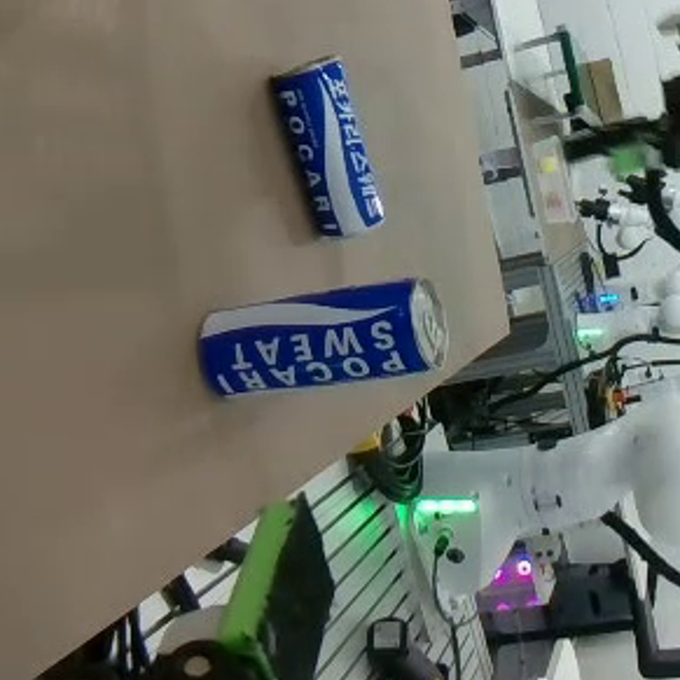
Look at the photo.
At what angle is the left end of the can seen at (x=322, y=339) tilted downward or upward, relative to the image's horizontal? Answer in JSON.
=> {"direction": "down", "degrees": 9}
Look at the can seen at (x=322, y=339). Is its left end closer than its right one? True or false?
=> False
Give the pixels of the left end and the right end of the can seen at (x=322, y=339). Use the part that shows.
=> (x=200, y=359) and (x=444, y=318)
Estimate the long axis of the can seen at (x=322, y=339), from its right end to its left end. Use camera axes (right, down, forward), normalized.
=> (-0.90, 0.15, 0.41)
